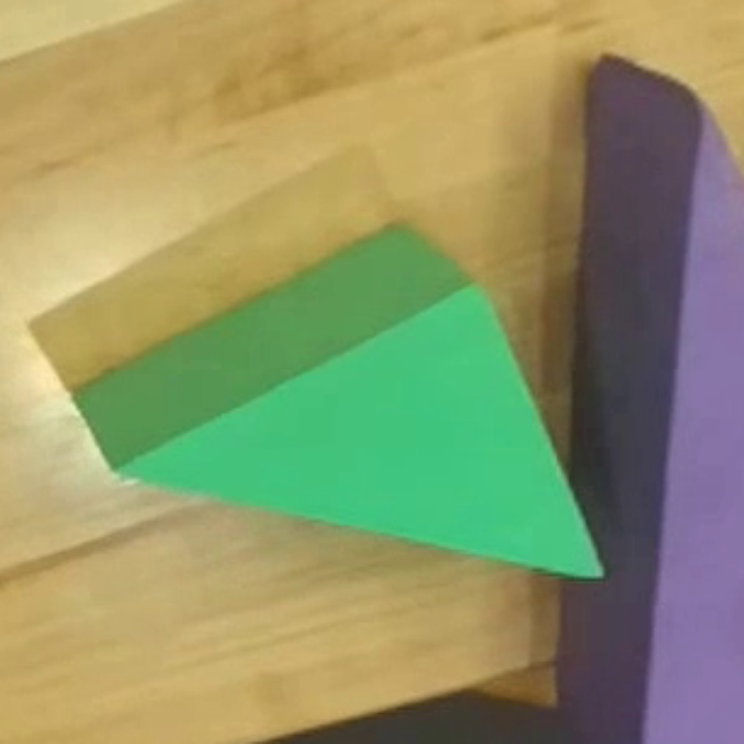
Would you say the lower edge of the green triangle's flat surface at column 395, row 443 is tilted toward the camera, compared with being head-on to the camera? no
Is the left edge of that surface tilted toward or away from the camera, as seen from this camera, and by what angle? 22 deg toward the camera
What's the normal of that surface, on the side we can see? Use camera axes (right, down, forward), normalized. x=0.33, y=0.36, z=-0.87
